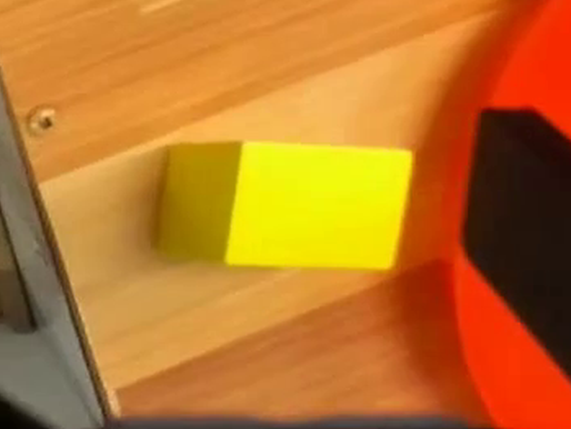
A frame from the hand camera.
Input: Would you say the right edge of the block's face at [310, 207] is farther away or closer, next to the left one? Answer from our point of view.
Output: farther away
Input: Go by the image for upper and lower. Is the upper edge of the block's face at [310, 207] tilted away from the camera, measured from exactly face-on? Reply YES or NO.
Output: NO
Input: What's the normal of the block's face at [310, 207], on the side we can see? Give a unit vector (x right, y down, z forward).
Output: [0.43, 0.32, -0.84]
